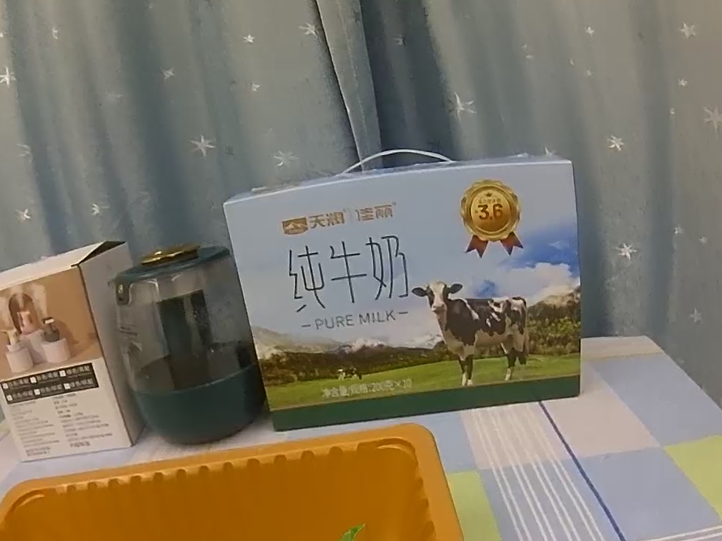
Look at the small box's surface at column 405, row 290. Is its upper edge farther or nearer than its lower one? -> nearer
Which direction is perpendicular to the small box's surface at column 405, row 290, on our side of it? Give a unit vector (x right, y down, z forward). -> x=-0.01, y=0.19, z=-0.98
